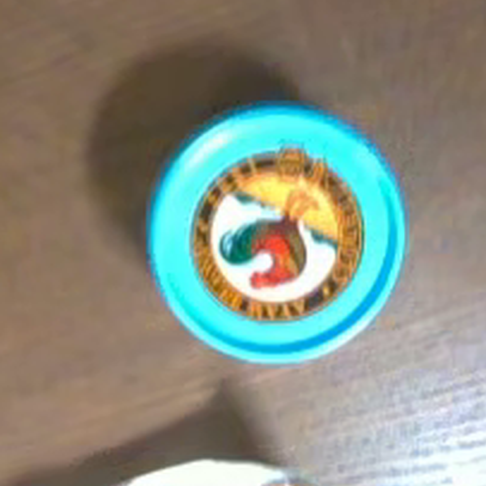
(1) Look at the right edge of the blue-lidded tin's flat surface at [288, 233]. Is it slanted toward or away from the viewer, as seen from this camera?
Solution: Away.
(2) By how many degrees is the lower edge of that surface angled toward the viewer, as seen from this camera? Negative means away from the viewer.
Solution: -6
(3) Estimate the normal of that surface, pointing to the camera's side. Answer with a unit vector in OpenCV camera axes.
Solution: (0.11, 0.12, -0.99)
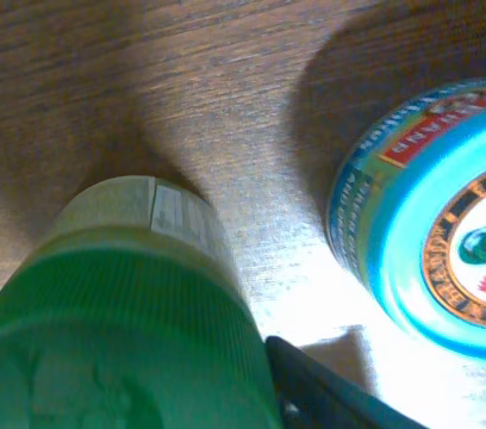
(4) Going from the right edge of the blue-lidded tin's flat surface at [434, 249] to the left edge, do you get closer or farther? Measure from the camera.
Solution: Closer.
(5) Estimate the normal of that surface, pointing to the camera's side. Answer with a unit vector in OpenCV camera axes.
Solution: (0.21, 0.34, -0.92)
